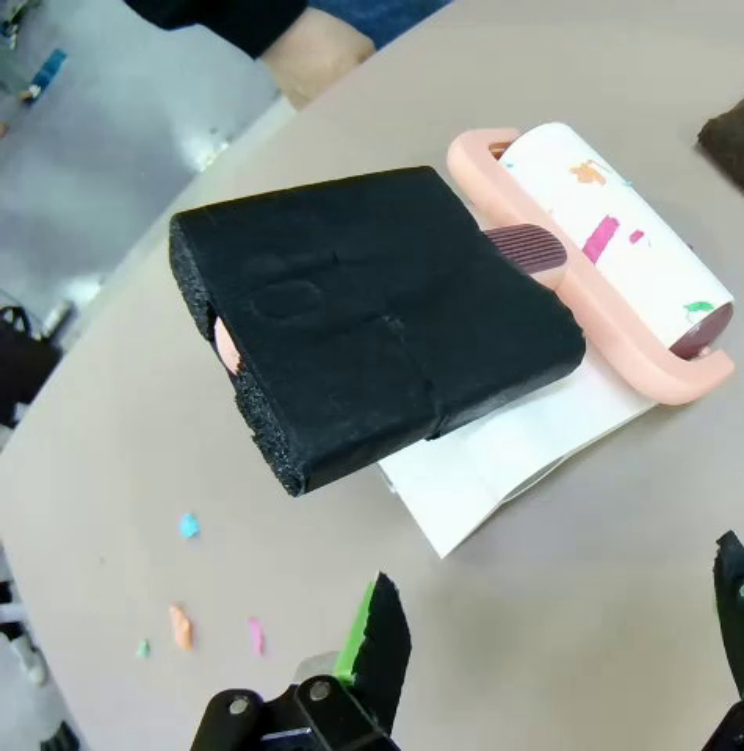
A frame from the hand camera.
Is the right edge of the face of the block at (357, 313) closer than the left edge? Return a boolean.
False
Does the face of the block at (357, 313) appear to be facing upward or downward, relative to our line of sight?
Up
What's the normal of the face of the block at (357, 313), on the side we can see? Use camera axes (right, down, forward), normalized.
(0.21, -0.51, -0.84)
